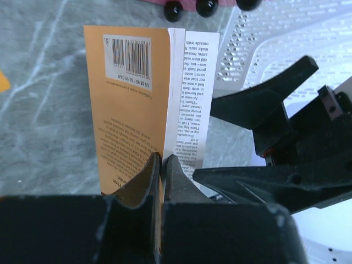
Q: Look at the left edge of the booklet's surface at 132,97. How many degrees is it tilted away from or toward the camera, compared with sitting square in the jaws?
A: 41 degrees away from the camera
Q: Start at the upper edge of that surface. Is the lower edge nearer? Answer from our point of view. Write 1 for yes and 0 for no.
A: 0
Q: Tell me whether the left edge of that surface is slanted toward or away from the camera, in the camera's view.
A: Away from the camera
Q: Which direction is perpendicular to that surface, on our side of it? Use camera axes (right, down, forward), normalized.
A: [-0.66, 0.25, -0.71]
